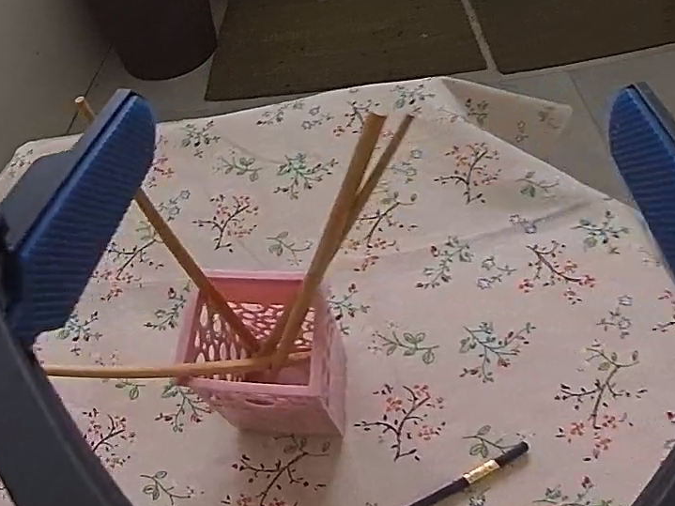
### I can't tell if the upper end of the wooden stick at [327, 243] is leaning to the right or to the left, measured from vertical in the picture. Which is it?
Right

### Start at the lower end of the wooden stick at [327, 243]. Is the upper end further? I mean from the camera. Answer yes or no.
No

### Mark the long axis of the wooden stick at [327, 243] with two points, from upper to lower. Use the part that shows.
[379, 114] and [272, 368]

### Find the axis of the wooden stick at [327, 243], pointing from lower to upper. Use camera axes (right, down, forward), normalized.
[0.33, -0.79, -0.52]

